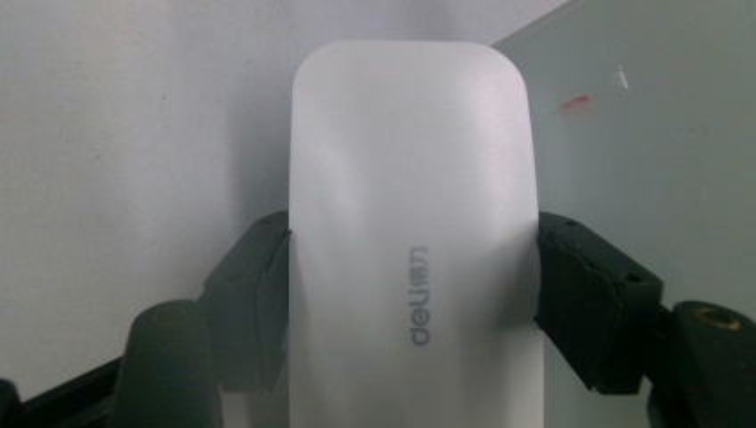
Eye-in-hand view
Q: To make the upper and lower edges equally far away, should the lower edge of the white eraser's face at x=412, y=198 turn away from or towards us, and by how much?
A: Turn it away from us by 15°
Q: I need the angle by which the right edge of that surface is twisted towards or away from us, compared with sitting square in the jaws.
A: Away from us by 2°
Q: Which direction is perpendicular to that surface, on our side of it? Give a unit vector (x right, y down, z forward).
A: x=0.04, y=-0.21, z=-0.98
